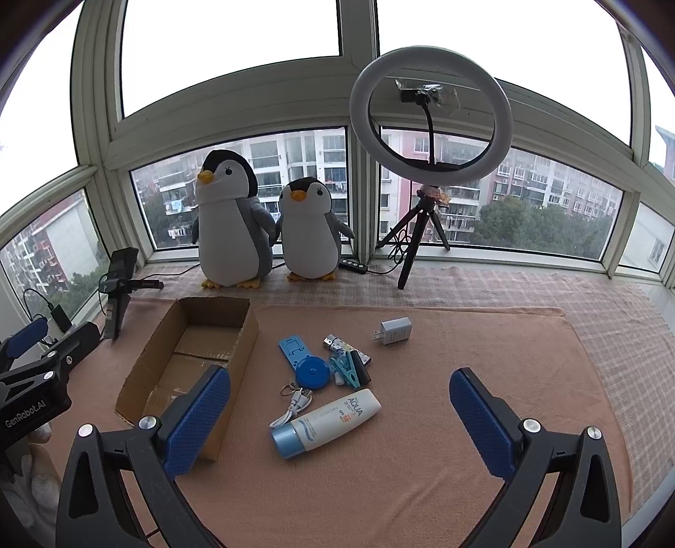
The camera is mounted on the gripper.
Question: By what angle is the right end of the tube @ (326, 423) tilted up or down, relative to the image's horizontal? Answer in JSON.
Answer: {"direction": "up", "degrees": 28}

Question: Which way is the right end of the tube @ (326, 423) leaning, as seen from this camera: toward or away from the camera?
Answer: Away

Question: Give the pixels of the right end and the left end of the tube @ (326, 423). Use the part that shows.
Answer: (375, 395) and (275, 447)

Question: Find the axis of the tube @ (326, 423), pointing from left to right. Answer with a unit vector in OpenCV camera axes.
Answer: [0.85, -0.28, 0.45]

